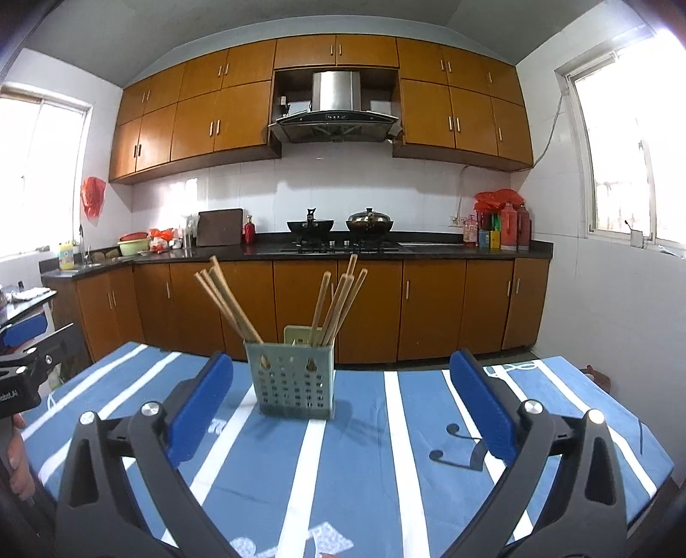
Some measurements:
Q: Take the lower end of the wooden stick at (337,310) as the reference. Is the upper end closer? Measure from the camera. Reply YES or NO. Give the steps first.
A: Ends: upper (350,274); lower (324,346)
Axis, lower to upper (right, down, forward): [0.28, -0.81, -0.51]
Result: YES
